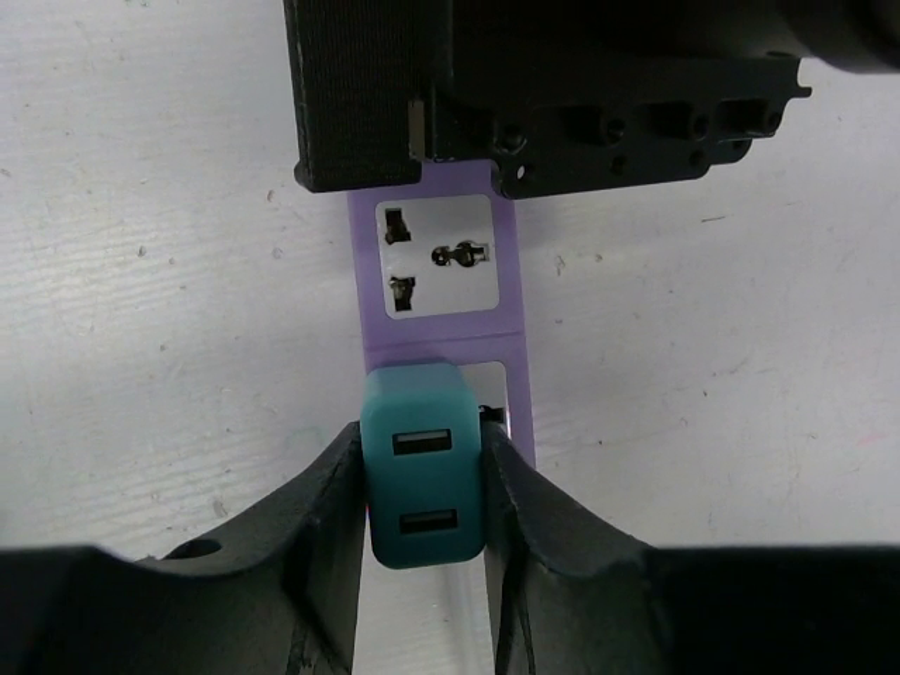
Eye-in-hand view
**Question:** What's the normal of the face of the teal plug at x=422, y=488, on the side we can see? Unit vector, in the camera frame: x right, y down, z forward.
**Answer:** [0.09, 0.06, -0.99]

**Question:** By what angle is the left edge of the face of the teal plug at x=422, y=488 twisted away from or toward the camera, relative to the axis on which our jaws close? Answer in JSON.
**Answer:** {"direction": "toward", "degrees": 5}

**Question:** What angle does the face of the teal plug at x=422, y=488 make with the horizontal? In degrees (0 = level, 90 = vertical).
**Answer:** 4 degrees.

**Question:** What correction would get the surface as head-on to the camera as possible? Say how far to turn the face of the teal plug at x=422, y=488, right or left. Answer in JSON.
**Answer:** {"turn": "left", "degrees": 3}

